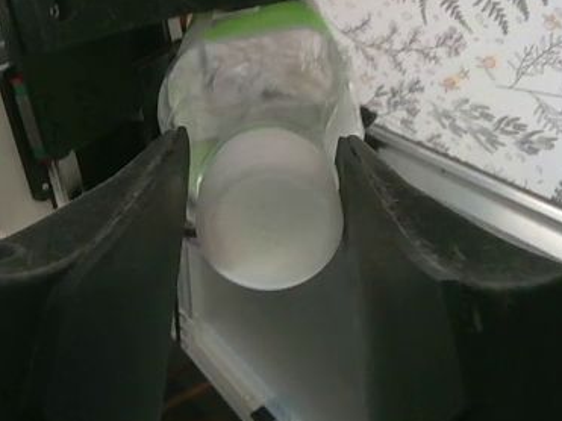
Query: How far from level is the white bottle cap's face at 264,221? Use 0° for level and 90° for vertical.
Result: 51 degrees.
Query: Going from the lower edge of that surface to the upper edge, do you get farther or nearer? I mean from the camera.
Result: Nearer.
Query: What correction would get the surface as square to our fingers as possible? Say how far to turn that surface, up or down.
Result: Turn it 40 degrees down.
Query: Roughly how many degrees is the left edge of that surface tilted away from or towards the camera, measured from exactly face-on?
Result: 3 degrees away from the camera.
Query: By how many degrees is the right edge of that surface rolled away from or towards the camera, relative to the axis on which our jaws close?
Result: 2 degrees towards the camera.
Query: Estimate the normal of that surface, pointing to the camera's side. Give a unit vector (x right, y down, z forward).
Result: (-0.02, 0.40, -0.92)
